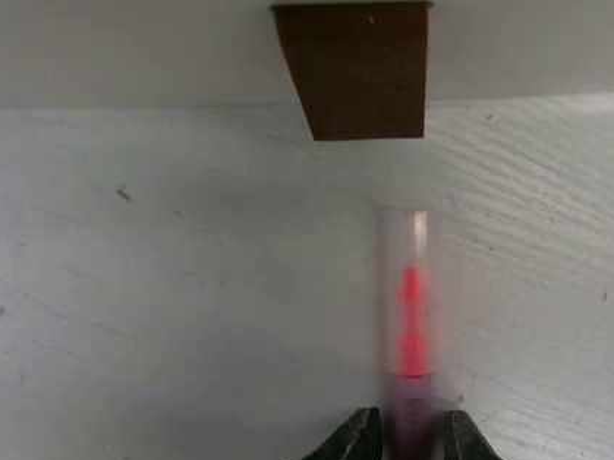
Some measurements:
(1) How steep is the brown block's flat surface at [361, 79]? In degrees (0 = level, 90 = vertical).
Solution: 70°
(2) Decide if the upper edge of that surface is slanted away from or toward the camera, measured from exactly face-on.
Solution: toward
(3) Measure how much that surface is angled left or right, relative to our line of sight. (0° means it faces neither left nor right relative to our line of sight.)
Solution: 0°
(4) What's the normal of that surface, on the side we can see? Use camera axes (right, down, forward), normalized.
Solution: [-0.01, 0.95, -0.32]
